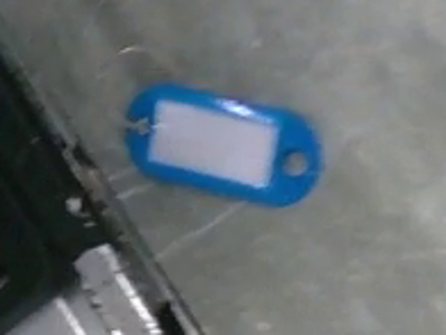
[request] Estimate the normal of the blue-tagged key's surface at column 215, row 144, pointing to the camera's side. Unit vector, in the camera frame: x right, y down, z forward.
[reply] (-0.34, -0.08, -0.94)
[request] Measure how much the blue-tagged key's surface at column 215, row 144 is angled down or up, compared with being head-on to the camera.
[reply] up by 6°
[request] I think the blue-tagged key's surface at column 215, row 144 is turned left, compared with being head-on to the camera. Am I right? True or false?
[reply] true
